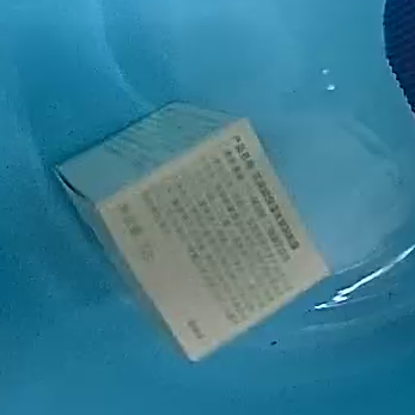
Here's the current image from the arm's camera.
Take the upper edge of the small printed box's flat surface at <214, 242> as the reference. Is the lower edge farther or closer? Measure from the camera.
Farther
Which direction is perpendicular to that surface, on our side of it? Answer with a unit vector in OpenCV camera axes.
x=0.26, y=0.27, z=-0.93
